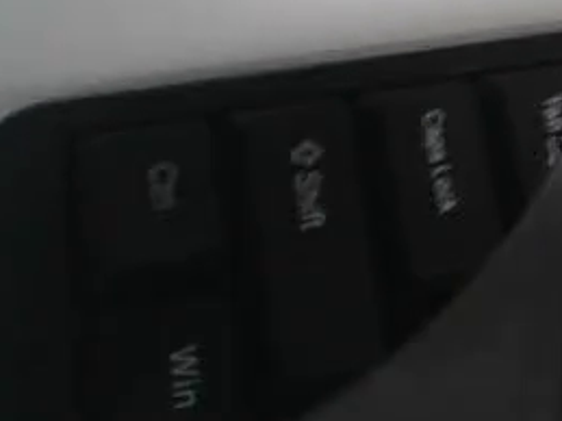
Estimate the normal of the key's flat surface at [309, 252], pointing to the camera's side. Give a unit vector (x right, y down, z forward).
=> [0.07, -0.23, -0.97]
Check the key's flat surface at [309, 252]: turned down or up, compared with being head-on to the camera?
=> up
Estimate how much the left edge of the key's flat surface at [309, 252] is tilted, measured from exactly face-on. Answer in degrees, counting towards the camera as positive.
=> 5
